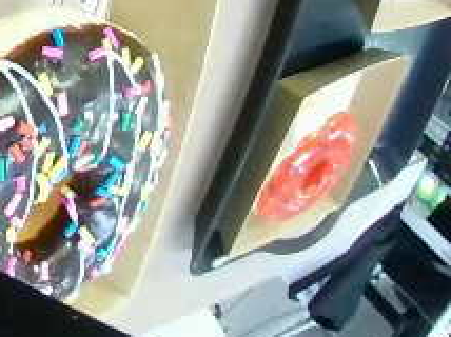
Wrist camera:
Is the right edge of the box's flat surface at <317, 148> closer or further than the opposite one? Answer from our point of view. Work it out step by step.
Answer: Normal (right, down, forward): (0.62, 0.60, -0.51)
Result: Further
